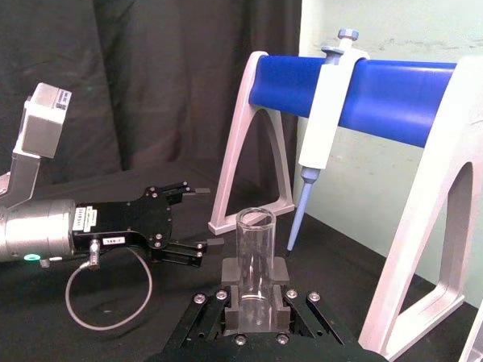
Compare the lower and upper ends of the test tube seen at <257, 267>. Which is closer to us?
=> Upper
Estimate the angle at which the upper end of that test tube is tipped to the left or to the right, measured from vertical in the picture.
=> 2° left
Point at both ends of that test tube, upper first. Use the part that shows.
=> <255, 208> and <259, 332>
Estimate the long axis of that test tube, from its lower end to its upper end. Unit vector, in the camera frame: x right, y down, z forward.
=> [-0.04, -0.96, -0.29]
